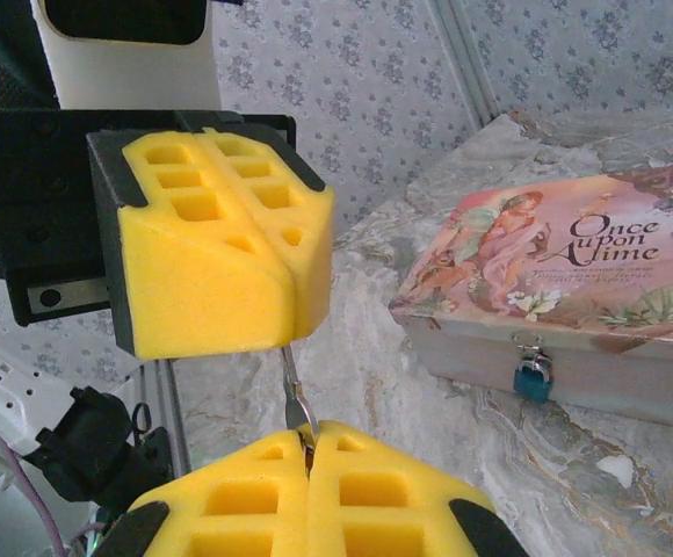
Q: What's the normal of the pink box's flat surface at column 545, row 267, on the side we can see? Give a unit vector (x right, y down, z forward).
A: (-0.48, -0.73, -0.48)
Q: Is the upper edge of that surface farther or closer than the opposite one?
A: Farther.
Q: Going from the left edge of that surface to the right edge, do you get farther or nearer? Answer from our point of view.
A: Nearer.
